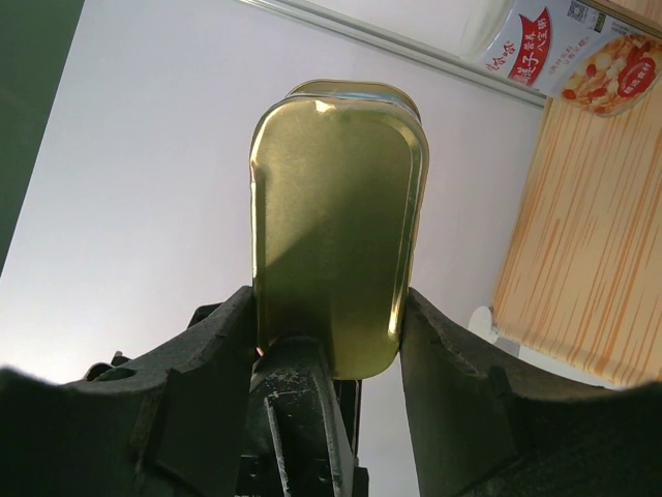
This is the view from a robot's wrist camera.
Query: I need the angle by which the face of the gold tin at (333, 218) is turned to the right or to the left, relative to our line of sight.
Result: To the left by 4 deg
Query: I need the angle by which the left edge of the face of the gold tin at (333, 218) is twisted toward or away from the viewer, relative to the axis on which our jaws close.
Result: Away from the viewer by 4 deg
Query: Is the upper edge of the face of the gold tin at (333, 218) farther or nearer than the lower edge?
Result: Nearer
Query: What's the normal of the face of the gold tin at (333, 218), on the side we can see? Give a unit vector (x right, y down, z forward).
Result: (-0.06, 0.35, -0.93)
